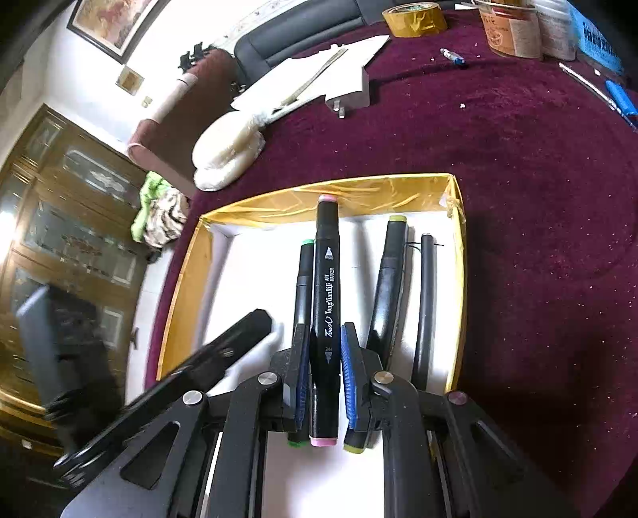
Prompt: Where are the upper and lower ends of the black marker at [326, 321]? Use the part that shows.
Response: [328, 195] and [323, 446]

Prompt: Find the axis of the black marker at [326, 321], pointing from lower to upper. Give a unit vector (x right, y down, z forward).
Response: (0.03, -0.89, 0.45)

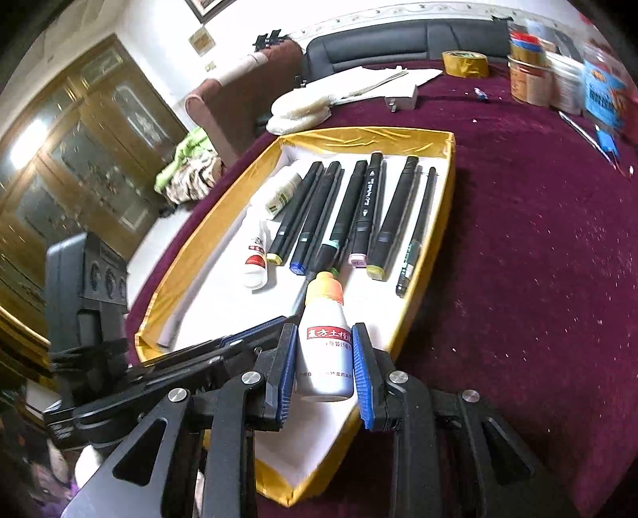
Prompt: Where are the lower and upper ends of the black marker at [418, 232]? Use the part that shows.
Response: [399, 296] and [434, 167]

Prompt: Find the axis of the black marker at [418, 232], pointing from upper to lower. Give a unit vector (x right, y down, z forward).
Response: (-0.43, 0.80, -0.42)

